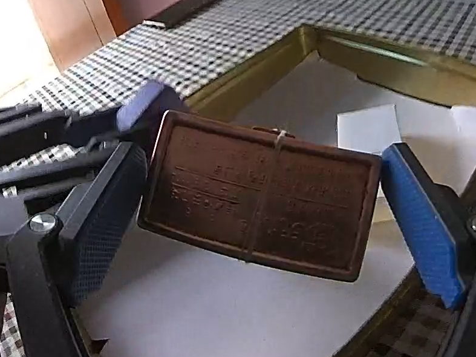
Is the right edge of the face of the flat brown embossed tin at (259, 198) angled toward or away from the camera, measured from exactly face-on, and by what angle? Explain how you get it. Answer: Normal (right, down, forward): [-0.12, -0.15, -0.98]
Result: 4° toward
